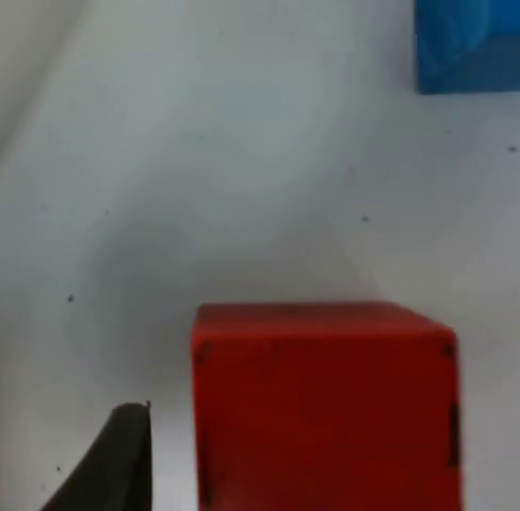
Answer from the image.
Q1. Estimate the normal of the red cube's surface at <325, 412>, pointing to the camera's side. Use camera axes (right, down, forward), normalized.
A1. (0.04, 0.00, -1.00)

